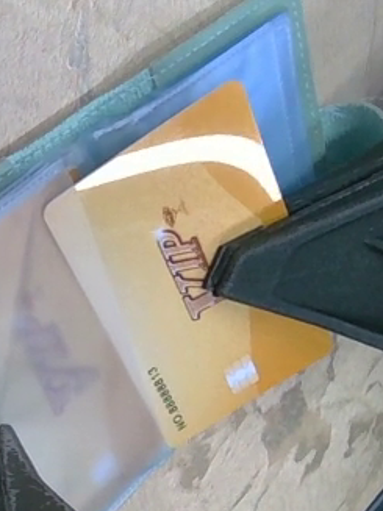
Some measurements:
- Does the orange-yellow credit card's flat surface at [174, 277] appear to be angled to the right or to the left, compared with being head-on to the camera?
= to the right
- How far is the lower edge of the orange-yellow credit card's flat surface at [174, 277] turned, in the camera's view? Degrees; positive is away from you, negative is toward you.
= 16
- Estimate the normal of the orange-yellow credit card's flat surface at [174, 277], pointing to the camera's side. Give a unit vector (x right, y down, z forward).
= [0.53, 0.21, -0.82]
